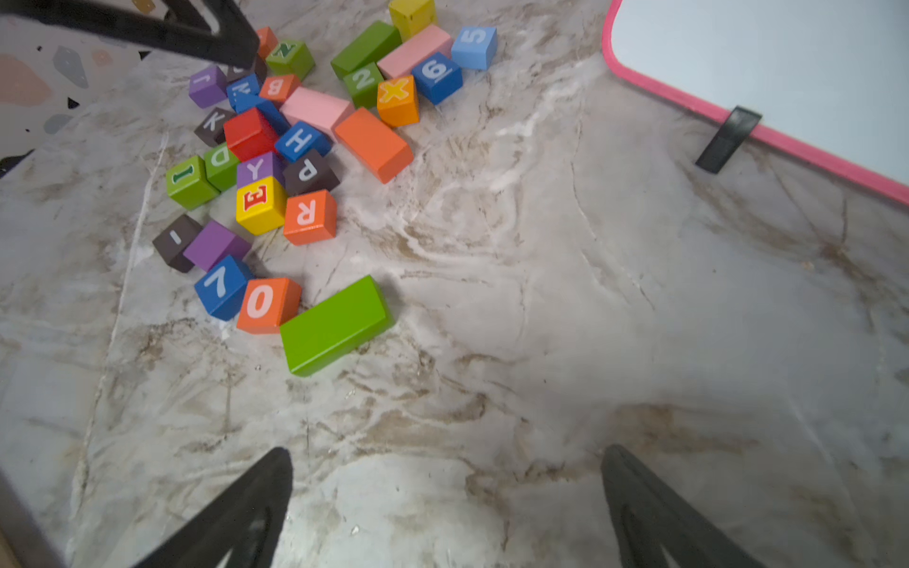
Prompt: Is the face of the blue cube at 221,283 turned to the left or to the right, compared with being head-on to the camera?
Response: To the left

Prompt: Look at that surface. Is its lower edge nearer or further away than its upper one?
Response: Nearer

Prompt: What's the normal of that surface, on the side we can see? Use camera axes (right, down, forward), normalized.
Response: [-0.17, -0.37, -0.91]

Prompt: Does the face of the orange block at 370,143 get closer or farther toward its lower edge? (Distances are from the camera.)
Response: Closer

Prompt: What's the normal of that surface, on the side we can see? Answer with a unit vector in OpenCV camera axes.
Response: [-0.20, -0.35, -0.91]

